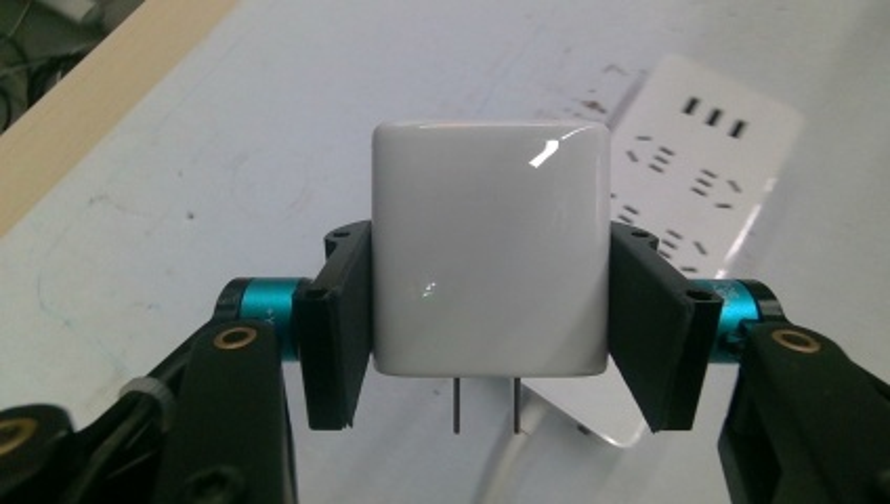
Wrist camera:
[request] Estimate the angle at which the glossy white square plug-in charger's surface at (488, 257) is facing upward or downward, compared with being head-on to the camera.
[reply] 3 deg down.
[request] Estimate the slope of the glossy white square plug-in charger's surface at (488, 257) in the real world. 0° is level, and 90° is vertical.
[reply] 21 deg.
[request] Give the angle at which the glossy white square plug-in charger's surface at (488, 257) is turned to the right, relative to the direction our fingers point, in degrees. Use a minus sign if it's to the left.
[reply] -2
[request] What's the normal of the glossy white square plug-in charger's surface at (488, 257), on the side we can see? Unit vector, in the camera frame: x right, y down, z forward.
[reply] (-0.03, 0.04, -1.00)
